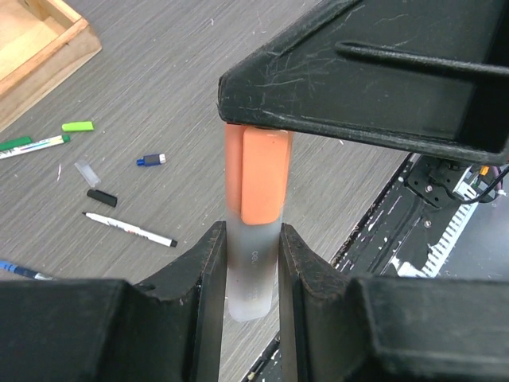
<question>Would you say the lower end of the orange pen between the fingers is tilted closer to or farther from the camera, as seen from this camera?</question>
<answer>Farther.</answer>
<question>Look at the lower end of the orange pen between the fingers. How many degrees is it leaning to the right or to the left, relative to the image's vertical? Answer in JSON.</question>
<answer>{"direction": "left", "degrees": 4}</answer>
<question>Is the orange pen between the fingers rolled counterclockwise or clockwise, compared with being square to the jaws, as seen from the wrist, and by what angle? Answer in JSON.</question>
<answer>{"direction": "CW", "degrees": 3}</answer>
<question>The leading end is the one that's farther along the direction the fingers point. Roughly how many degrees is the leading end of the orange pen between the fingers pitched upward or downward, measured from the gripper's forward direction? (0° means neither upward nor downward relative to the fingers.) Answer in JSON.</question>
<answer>{"direction": "up", "degrees": 69}</answer>
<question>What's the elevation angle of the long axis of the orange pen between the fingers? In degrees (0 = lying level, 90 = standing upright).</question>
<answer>44 degrees.</answer>
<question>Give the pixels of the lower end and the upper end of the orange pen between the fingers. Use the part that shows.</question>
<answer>(247, 321) and (259, 126)</answer>
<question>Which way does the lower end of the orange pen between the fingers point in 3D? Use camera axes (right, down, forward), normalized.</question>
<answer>(-0.05, 0.87, 0.48)</answer>
